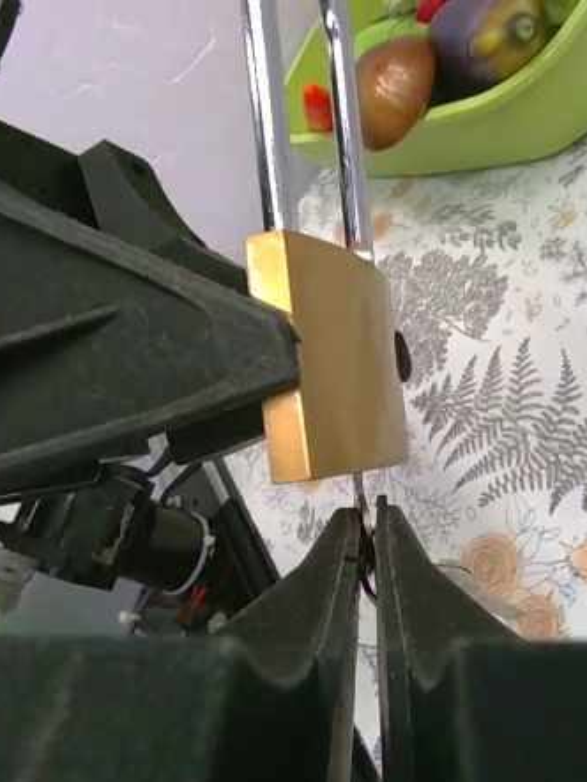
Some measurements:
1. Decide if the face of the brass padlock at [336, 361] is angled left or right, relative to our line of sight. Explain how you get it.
Normal (right, down, forward): (0.79, -0.06, -0.62)
Result: right
